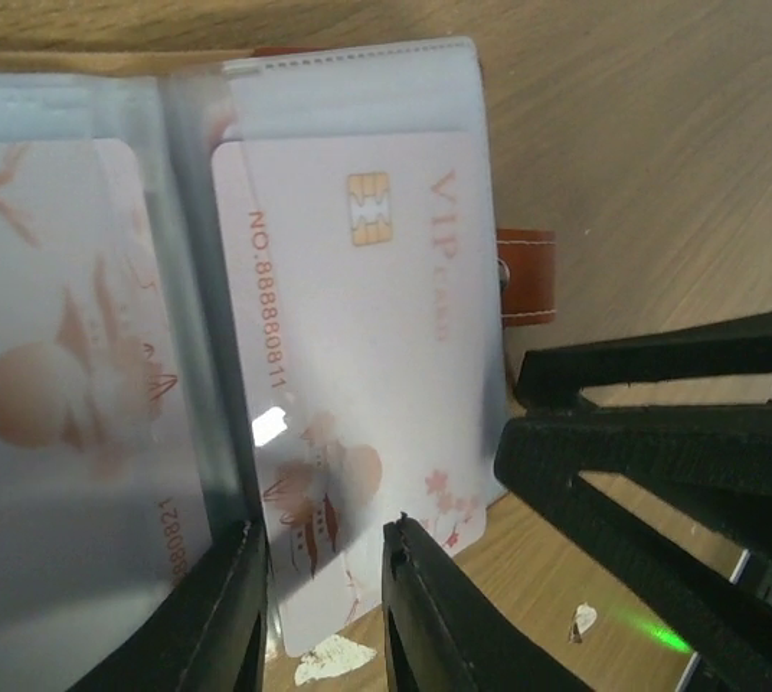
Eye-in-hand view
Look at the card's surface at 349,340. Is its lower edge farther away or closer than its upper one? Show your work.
Normal (right, down, forward): x=0.69, y=0.16, z=-0.71
Result: farther away

